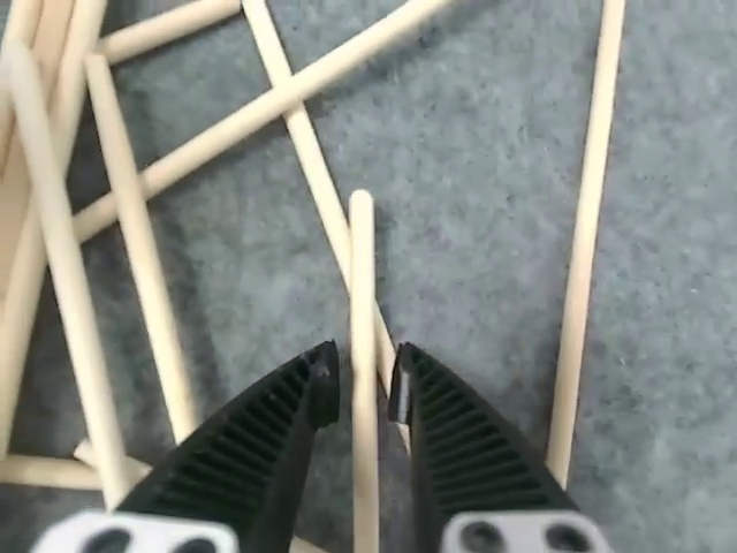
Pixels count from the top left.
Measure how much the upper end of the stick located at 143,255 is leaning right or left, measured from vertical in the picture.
14 deg left
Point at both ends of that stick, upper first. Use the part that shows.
95,54 and 187,439
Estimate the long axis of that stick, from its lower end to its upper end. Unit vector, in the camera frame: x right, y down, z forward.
(-0.25, -0.97, 0.03)
